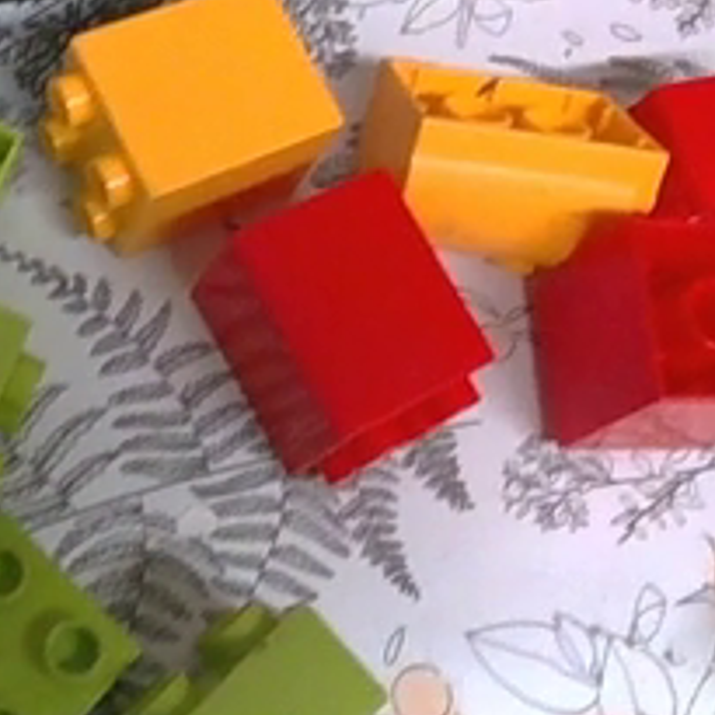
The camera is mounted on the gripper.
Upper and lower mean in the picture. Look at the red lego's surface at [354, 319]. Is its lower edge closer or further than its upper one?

Closer.

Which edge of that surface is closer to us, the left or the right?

Left.

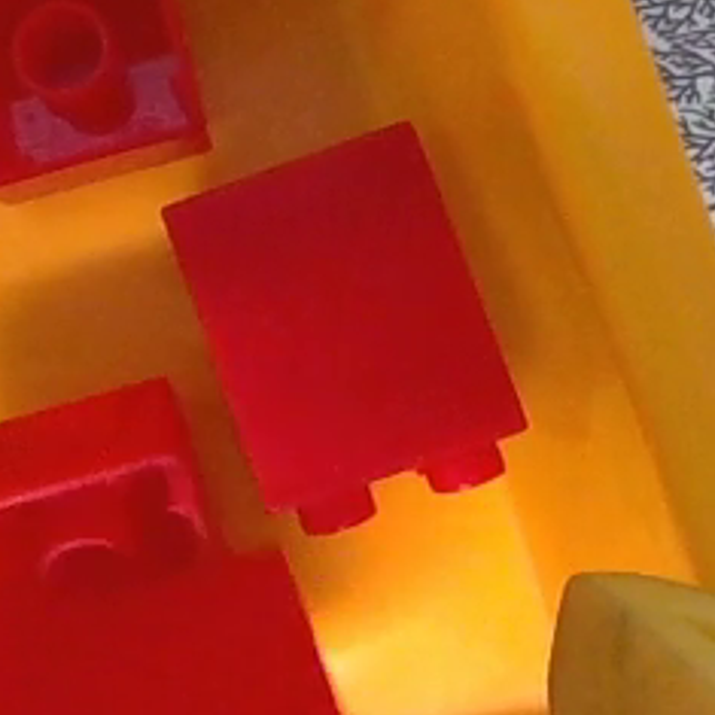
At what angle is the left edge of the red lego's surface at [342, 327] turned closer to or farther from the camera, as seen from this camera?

4° closer.

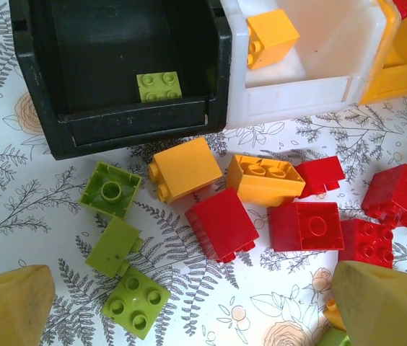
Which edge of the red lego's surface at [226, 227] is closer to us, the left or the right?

Left.

